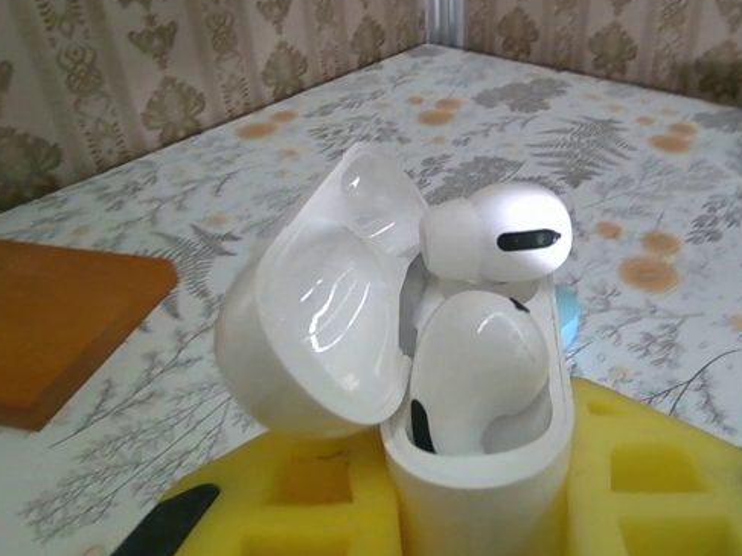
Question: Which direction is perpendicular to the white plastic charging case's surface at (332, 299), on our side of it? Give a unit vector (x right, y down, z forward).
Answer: x=0.69, y=-0.55, z=-0.47

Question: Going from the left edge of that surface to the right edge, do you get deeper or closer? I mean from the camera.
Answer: Deeper.

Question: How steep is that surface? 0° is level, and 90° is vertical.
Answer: 48°.

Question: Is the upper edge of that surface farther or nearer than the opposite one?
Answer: Farther.

